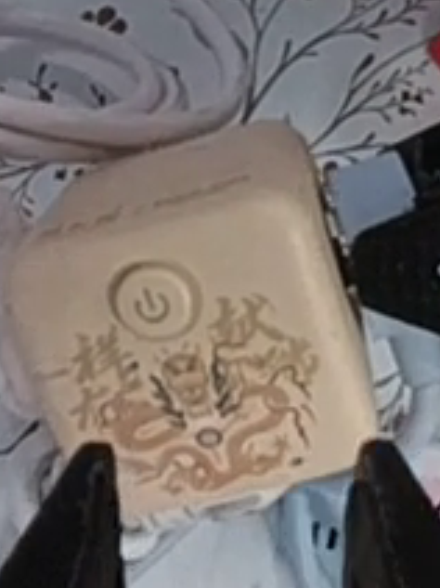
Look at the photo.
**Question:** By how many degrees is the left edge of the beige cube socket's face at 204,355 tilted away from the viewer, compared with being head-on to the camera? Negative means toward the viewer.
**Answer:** 5

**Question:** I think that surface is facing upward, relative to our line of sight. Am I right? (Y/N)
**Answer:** N

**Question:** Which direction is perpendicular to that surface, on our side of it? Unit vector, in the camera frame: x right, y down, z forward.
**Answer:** (-0.07, 0.37, -0.93)

